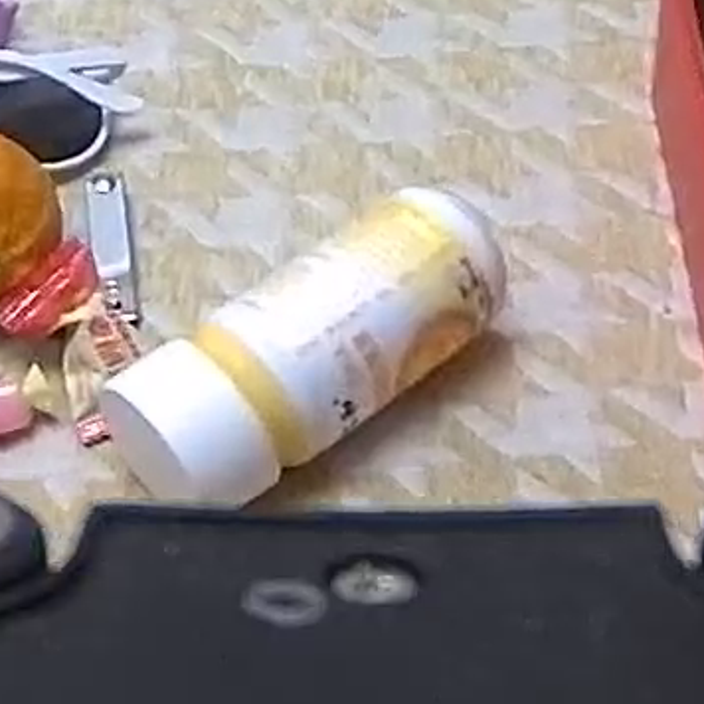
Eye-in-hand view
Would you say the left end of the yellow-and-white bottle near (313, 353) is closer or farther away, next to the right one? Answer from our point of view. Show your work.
Ends: left (133, 472); right (490, 227)
Axis, right to left (right, down, forward): [-0.74, 0.54, -0.40]
Result: Closer
